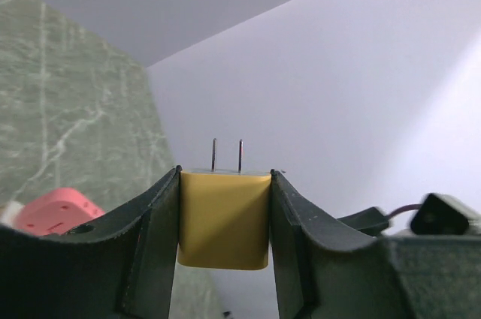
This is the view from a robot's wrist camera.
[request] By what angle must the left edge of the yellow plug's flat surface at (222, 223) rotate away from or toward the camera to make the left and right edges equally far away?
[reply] Turn it 4° toward the camera
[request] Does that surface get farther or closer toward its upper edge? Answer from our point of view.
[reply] Closer
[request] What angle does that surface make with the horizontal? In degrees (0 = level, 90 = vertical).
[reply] 81°
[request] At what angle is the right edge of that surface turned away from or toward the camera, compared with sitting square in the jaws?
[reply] 0°
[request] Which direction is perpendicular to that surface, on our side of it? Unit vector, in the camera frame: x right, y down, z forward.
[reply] [-0.01, 0.08, -1.00]
